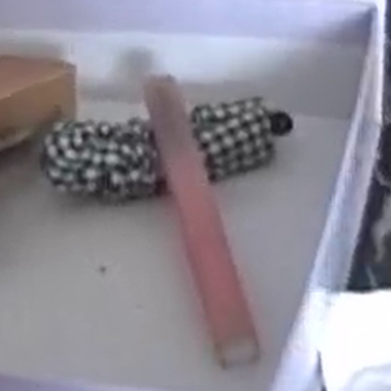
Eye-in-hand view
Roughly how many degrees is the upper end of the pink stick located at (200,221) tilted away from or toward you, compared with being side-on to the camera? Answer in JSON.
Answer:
{"direction": "away", "degrees": 44}
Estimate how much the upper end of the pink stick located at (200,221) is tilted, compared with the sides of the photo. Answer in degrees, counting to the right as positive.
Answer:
-17
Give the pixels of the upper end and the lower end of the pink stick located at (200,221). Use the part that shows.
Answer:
(156,75) and (243,367)
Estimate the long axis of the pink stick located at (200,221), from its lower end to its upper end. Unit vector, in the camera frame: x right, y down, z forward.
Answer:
[-0.21, -0.69, 0.69]
